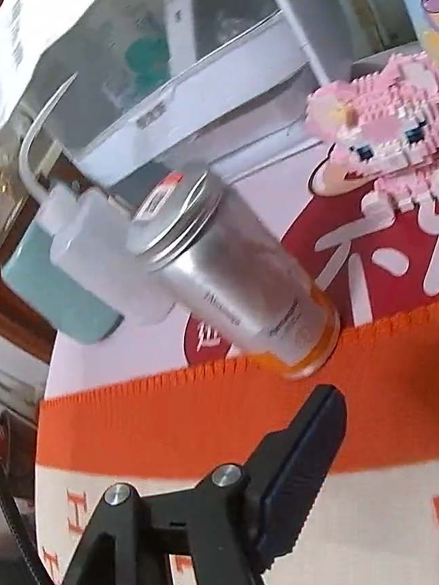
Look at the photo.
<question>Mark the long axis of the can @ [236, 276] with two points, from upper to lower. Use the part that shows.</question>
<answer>[155, 186] and [325, 360]</answer>
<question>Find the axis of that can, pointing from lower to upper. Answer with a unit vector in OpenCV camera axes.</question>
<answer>[-0.66, -0.57, -0.49]</answer>
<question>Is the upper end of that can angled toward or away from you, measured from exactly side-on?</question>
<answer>Toward</answer>
